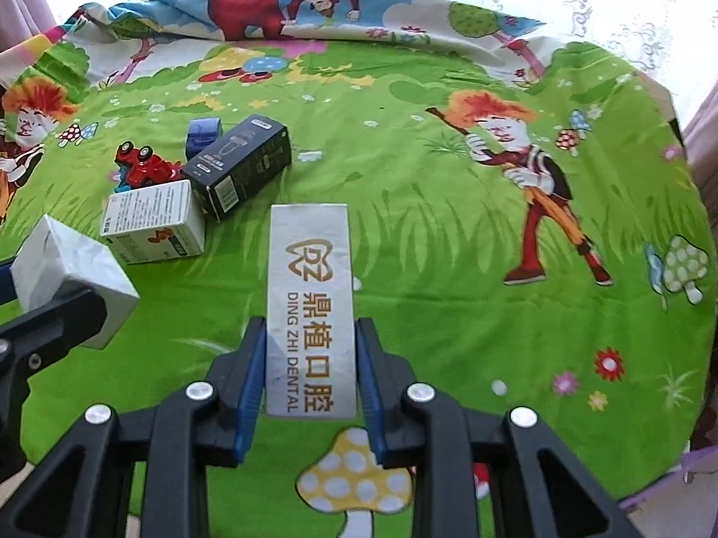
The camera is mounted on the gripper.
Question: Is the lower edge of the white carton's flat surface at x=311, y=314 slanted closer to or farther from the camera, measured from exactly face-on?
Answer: Closer

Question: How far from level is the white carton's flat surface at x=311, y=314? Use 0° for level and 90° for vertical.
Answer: 7°

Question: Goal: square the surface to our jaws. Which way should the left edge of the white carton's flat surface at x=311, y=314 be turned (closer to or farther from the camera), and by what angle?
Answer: Turn it closer to the camera by 2°

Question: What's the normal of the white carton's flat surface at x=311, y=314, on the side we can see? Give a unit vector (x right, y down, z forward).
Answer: [0.09, -0.36, -0.93]

